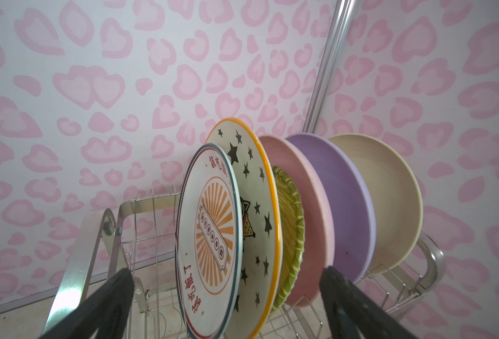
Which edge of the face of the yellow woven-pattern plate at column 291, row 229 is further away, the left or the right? Left
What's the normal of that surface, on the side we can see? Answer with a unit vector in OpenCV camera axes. x=-0.53, y=-0.32, z=-0.79
